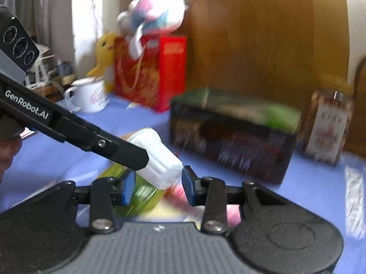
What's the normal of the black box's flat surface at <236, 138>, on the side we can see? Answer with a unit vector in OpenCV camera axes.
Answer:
[-0.59, 0.31, -0.75]
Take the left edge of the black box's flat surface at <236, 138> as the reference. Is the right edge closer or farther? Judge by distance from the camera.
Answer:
Closer.
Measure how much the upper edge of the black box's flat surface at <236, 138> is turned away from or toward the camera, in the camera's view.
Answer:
Toward the camera by 20°.
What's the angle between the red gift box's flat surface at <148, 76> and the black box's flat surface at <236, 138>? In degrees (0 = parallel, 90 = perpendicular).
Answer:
2°.
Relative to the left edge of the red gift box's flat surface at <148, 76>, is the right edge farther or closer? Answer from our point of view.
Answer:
Closer.
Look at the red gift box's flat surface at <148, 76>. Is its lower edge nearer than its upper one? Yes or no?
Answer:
No.
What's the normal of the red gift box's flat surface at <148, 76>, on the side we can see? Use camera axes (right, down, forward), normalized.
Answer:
[-0.58, 0.33, -0.74]
